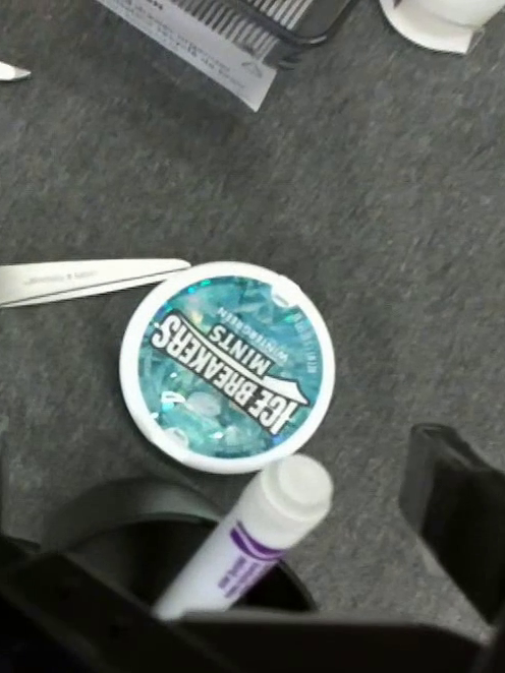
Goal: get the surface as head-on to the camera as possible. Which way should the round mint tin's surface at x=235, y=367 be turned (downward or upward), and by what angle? turn it downward by 1°
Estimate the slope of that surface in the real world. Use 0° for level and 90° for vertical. 1°
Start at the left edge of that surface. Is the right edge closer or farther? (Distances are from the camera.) farther
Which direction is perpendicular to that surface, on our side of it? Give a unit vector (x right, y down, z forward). x=0.19, y=-0.05, z=-0.98
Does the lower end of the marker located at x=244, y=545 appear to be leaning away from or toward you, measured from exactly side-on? away from me
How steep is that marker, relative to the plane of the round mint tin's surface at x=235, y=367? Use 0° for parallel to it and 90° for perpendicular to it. 45°
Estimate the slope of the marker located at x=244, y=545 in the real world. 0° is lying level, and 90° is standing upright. 46°
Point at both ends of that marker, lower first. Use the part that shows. x=166, y=625 and x=321, y=465
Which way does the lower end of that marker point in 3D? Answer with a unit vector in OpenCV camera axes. x=-0.44, y=0.67, z=0.60
